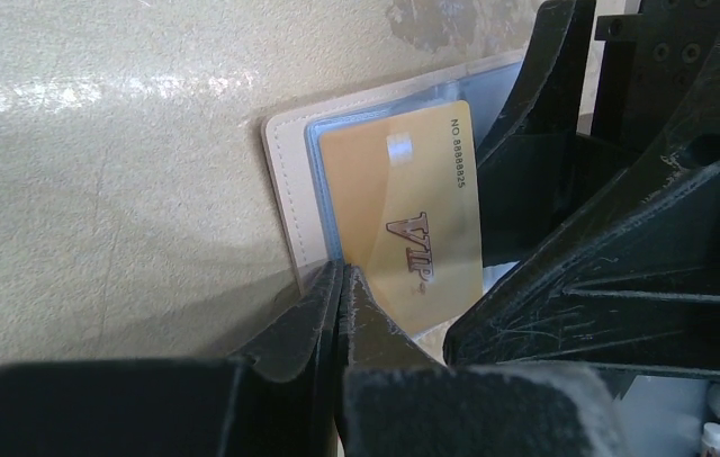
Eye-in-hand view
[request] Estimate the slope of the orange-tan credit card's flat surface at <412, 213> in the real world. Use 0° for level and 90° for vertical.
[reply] 27°
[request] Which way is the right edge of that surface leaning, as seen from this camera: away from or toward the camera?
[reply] Away
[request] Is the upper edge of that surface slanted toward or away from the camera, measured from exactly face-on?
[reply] Toward
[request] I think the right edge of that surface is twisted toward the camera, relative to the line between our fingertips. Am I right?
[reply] No
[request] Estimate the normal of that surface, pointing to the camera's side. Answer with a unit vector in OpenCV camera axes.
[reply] x=0.27, y=0.31, z=-0.91
